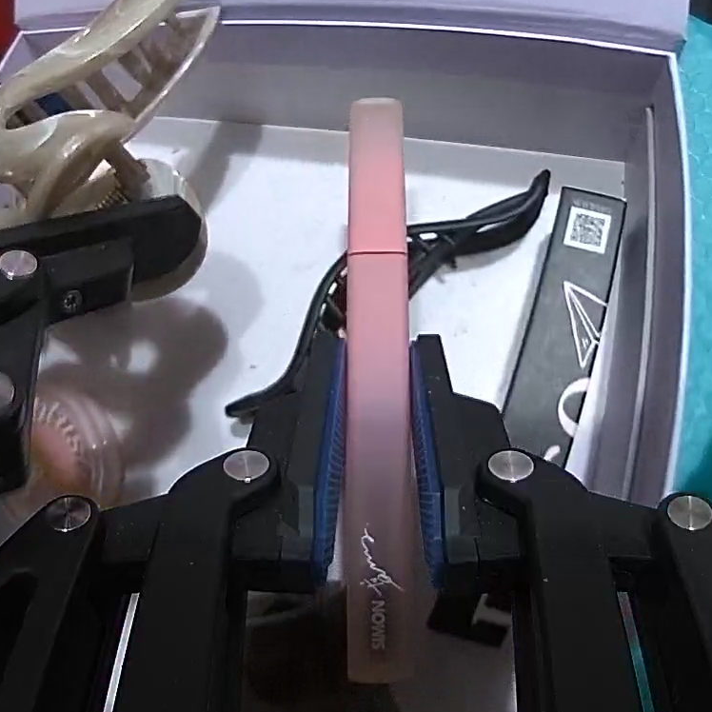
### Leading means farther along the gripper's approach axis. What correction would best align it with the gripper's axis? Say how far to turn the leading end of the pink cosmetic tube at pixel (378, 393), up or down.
Turn it down by 51°

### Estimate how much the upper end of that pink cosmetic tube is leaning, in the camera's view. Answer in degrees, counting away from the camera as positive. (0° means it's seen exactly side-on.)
6

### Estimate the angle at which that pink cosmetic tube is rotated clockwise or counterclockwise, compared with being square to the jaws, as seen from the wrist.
Counterclockwise by 1°

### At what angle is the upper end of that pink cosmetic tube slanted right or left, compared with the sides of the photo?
0°

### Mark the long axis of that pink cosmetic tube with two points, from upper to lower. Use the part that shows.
(375, 99) and (380, 683)

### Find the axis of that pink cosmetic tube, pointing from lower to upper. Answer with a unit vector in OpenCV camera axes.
[0.00, -0.99, 0.15]

